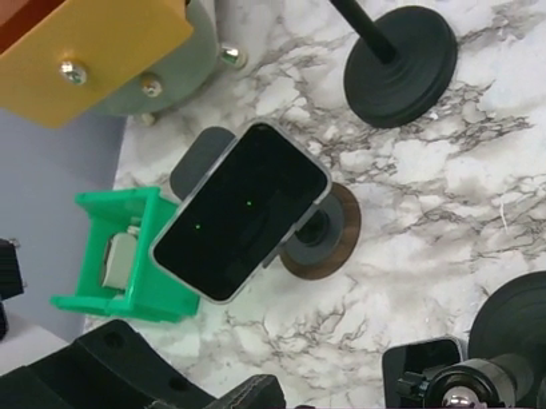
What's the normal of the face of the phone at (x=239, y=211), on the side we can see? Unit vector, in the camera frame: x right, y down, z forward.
x=-0.11, y=0.30, z=-0.95
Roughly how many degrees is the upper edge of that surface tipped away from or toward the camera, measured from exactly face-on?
19 degrees toward the camera
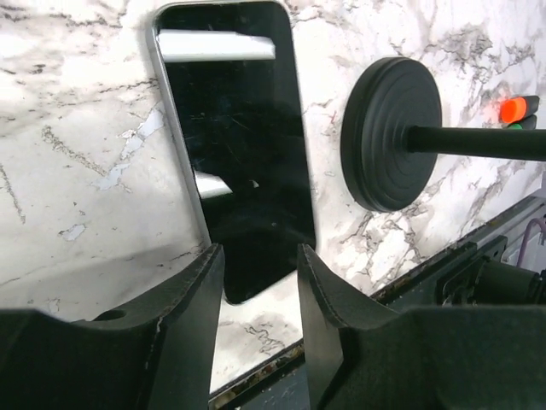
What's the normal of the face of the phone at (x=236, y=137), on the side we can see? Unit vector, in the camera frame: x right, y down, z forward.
x=0.61, y=0.20, z=-0.77
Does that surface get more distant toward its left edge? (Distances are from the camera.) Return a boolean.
false
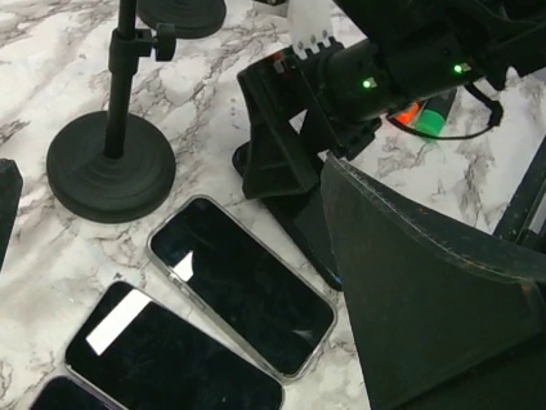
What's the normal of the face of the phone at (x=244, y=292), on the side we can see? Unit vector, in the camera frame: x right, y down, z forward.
x=0.31, y=-0.49, z=-0.81
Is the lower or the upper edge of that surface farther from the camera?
the upper edge
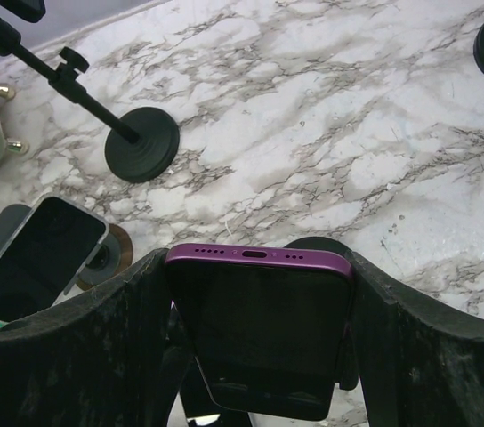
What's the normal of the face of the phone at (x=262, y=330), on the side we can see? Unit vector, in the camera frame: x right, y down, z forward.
x=-0.20, y=0.58, z=-0.79
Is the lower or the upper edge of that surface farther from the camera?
the lower edge
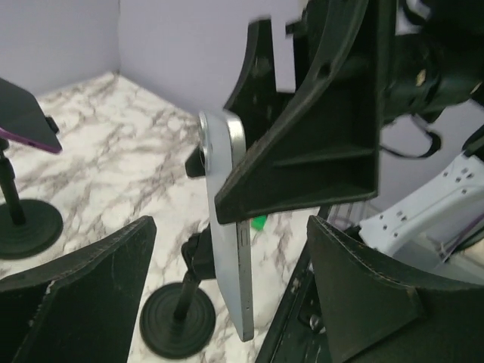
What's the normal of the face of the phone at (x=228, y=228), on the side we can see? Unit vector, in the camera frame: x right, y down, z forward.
x=-0.93, y=0.19, z=-0.32
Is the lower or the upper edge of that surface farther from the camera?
the lower edge
